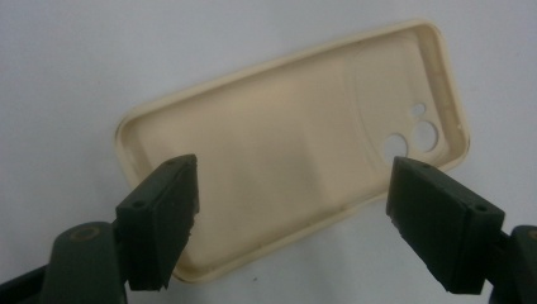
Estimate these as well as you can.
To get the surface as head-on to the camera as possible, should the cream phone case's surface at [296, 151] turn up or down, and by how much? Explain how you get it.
Normal (right, down, forward): [0.24, -0.01, -0.97]
Result: 0°
